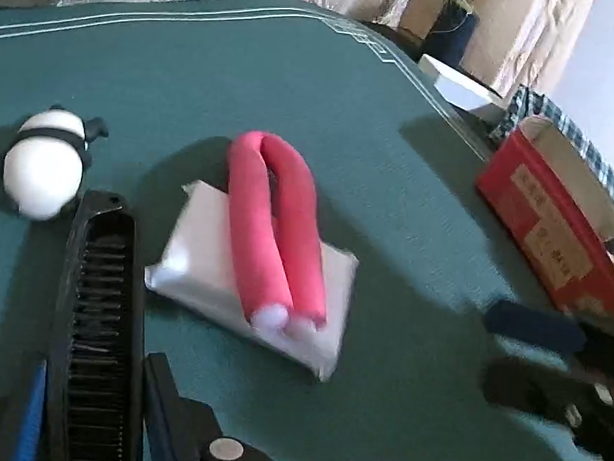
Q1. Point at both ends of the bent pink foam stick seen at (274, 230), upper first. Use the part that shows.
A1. (263, 130) and (278, 331)

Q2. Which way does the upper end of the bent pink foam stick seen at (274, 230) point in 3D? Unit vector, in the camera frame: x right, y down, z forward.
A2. x=-0.10, y=-0.67, z=0.73

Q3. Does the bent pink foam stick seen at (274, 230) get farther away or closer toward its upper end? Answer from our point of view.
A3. farther away

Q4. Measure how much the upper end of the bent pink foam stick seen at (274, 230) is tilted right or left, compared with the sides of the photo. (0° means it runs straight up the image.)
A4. 4° left

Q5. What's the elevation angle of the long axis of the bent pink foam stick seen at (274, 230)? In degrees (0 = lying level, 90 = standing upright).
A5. 5°

